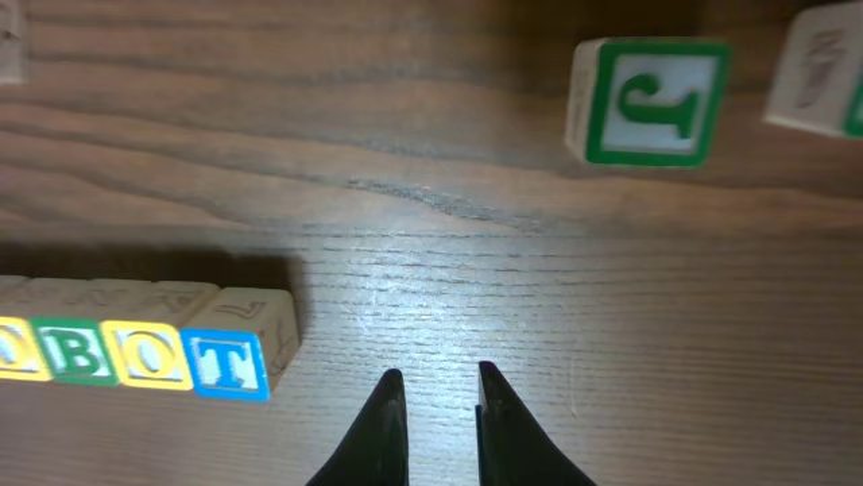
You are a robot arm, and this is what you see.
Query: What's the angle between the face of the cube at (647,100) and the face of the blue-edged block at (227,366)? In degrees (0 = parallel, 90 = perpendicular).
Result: 1°
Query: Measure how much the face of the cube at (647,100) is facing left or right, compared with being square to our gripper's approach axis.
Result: 7° left
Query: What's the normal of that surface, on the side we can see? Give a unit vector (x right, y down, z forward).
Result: (-0.13, 0.37, -0.92)
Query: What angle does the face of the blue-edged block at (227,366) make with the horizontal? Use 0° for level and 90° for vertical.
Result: 1°
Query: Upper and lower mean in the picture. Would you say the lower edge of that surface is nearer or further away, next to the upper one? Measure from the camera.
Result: further away
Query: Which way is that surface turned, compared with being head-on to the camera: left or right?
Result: left
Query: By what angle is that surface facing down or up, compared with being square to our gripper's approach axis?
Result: 2° up
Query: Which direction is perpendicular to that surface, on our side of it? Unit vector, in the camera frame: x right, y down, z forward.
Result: (-0.11, 0.38, -0.92)
